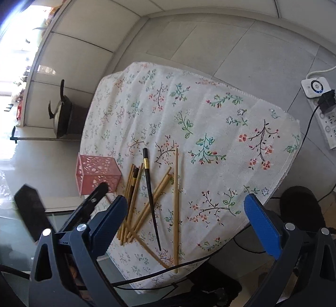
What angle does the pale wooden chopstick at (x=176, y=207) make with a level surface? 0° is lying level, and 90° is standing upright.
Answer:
0 deg
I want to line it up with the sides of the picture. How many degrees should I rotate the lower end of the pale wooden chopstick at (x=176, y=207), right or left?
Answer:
0 deg
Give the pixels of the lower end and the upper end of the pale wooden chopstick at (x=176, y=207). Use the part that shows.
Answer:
(x=176, y=265) and (x=176, y=147)
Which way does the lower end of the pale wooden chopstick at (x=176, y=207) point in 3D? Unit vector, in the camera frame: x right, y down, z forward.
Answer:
(-0.02, 1.00, -0.06)
